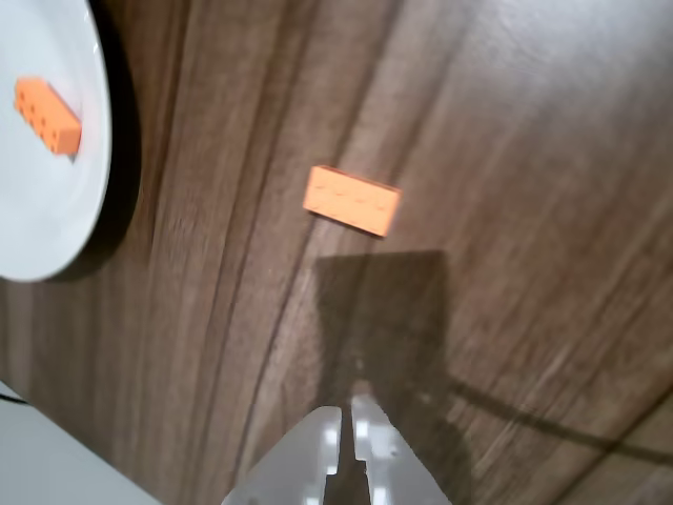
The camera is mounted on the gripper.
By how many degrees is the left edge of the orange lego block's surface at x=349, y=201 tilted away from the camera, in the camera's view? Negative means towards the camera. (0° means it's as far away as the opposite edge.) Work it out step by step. Normal (right, down, forward): x=-0.32, y=0.17, z=-0.93
Result: 17
